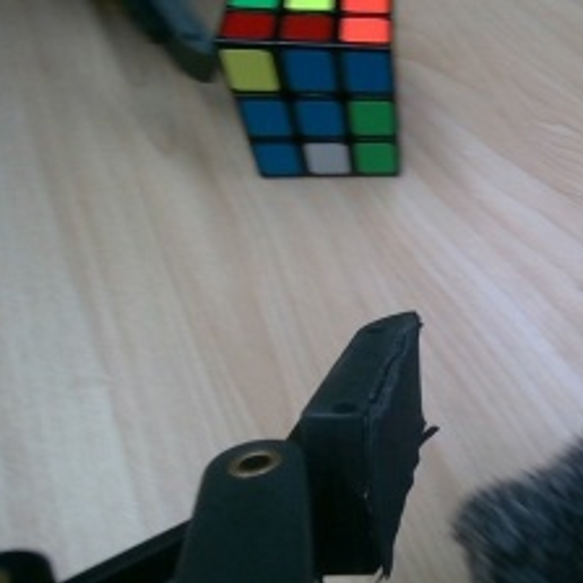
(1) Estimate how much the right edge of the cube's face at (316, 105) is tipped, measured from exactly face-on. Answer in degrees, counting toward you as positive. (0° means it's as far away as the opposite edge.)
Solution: 6
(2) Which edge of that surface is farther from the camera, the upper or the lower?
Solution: Lower
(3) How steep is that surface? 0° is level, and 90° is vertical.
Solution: 87°
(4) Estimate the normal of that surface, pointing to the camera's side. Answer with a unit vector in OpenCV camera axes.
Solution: x=-0.08, y=0.78, z=-0.63
